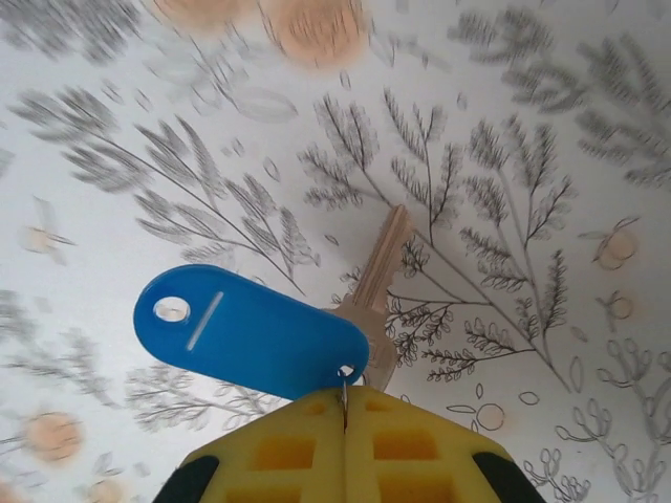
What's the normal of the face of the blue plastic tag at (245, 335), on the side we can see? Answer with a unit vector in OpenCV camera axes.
(0.24, 0.26, -0.94)
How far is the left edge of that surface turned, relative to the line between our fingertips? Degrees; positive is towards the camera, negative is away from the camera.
14
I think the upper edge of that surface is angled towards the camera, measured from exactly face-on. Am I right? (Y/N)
Y
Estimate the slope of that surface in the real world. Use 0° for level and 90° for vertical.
20 degrees.
